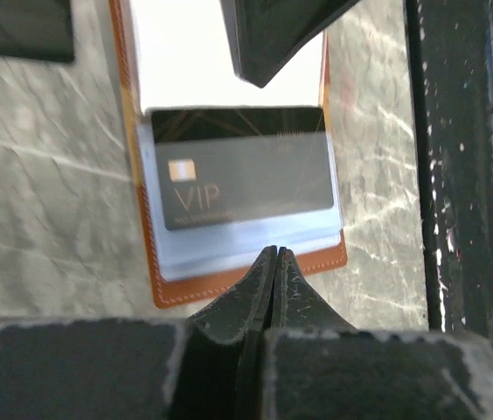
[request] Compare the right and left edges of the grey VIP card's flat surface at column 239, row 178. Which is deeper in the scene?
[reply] Right.
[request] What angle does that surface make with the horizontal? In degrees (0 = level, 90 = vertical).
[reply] 2 degrees.
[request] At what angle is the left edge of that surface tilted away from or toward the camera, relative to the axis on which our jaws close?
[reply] Toward by 25 degrees.
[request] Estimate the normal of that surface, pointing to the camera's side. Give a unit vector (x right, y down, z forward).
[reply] [0.30, 0.02, -0.95]
